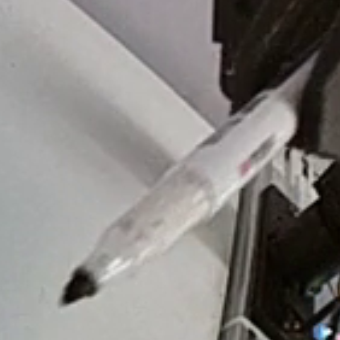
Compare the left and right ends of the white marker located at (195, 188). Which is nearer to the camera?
The left end
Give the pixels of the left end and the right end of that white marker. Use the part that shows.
(61, 299) and (324, 70)
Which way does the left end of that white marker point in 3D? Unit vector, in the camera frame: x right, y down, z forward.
(-0.53, 0.41, -0.75)
